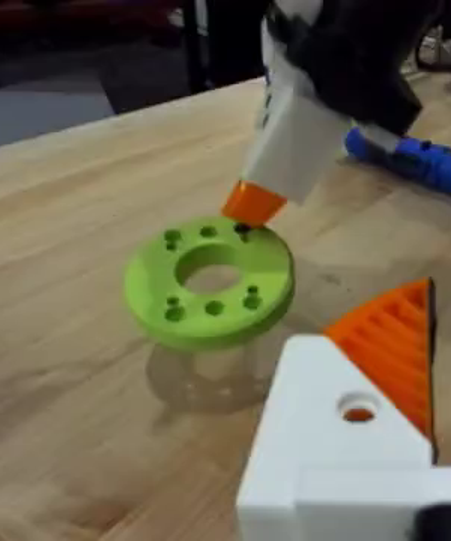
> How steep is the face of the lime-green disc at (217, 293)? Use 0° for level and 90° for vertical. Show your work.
Normal (right, down, forward): x=-0.06, y=-0.60, z=-0.79
Up: x=-0.07, y=-0.79, z=-0.61
Result: 15°.
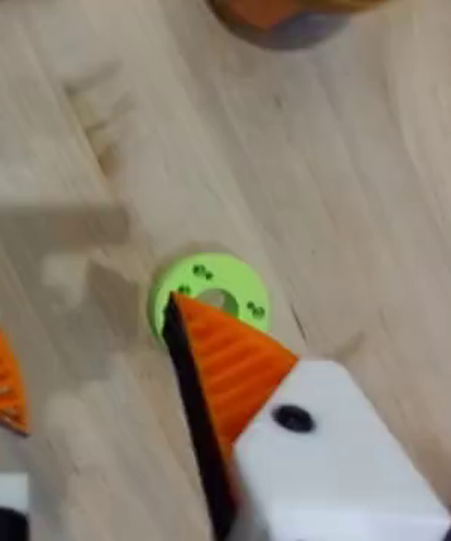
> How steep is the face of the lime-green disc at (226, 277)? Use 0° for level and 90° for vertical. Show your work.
Normal (right, down, forward): x=0.40, y=0.13, z=-0.91
Up: x=0.41, y=0.08, z=-0.91
Result: 3°.
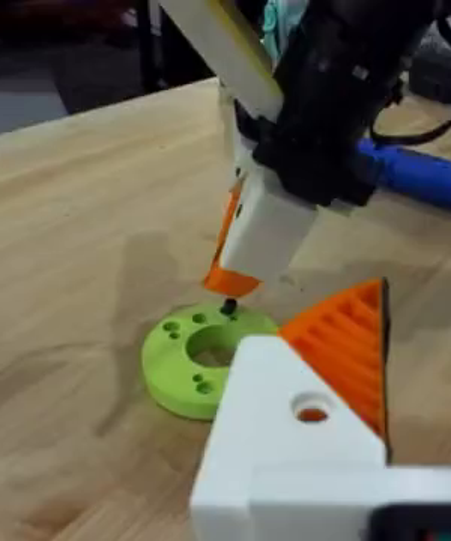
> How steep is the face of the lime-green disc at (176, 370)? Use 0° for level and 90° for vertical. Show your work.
Normal (right, down, forward): x=0.00, y=-0.79, z=-0.62
Up: x=-0.02, y=-0.79, z=-0.61
Result: 1°.
